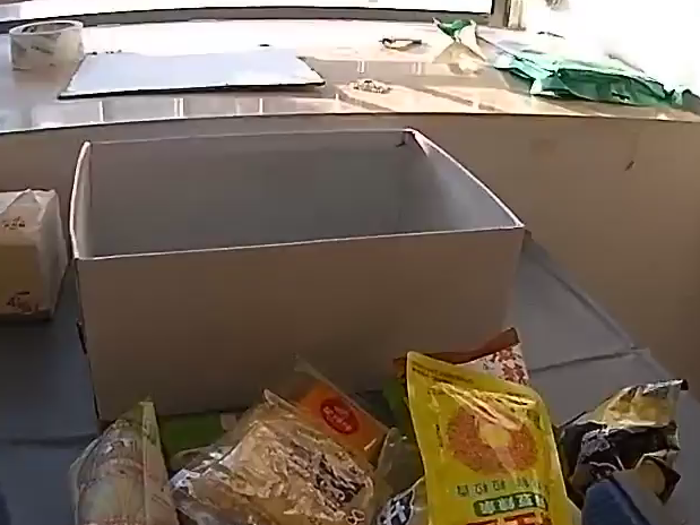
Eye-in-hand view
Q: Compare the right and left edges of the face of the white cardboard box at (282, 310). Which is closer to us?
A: Left.
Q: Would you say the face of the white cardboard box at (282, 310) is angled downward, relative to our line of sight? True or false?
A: True.
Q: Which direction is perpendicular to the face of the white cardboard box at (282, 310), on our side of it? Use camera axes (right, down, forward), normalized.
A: (0.30, 0.47, -0.83)
